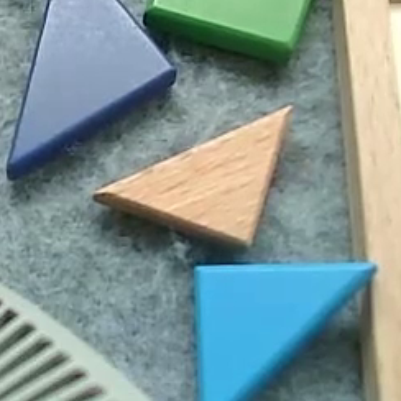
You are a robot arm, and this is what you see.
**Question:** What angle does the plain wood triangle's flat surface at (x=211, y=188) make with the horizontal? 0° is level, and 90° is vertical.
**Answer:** 1°.

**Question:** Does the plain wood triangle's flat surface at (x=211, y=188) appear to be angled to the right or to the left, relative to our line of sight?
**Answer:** To the right.

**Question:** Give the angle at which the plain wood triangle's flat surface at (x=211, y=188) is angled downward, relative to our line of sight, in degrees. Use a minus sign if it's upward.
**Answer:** -18

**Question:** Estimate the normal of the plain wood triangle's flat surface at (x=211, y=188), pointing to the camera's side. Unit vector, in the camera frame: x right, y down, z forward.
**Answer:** (0.12, -0.29, -0.95)

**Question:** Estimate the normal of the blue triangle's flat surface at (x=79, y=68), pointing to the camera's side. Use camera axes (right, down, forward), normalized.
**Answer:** (0.13, -0.29, -0.95)

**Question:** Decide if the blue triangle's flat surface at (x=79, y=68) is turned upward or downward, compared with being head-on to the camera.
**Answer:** Upward.

